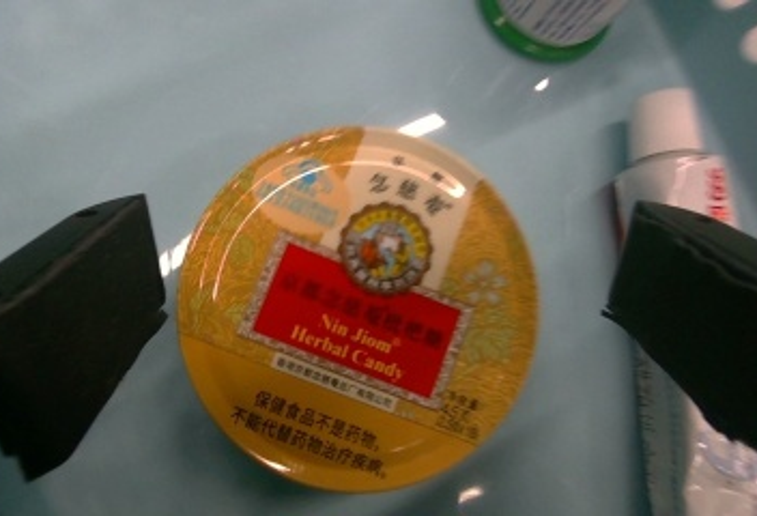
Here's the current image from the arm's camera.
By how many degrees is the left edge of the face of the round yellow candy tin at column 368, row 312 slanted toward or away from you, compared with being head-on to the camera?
toward by 8°
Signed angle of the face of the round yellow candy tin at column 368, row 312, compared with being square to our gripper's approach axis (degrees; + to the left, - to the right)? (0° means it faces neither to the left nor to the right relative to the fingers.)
-6
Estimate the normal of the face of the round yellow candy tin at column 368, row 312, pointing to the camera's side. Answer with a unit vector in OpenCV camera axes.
(0.15, -0.09, -0.98)
